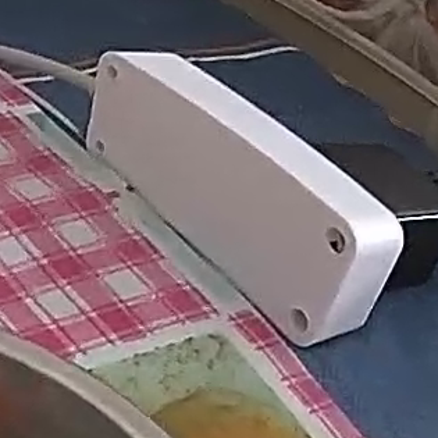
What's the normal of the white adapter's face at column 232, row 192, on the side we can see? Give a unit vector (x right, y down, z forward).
x=-0.67, y=0.14, z=-0.73

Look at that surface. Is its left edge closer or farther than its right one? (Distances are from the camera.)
Farther.

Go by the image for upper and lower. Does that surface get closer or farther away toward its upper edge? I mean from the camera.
Closer.

